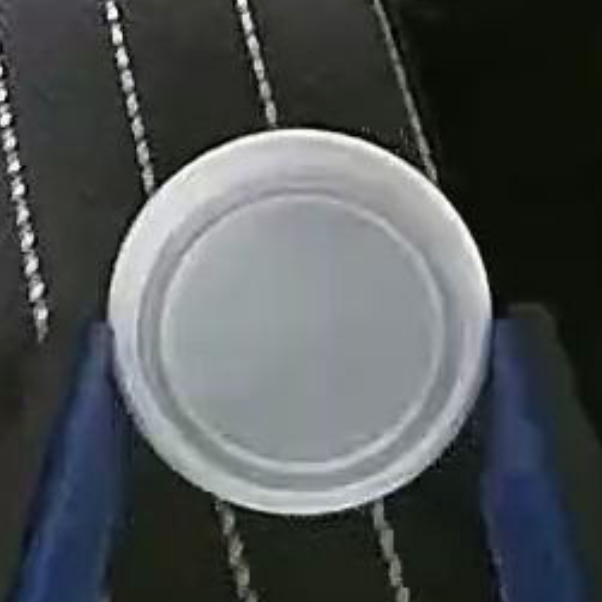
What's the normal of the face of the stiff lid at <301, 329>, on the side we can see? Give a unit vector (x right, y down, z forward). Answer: (-0.11, -0.01, -0.99)
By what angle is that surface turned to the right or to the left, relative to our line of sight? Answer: left by 6 degrees
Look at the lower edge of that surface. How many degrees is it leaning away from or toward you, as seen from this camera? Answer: 0 degrees
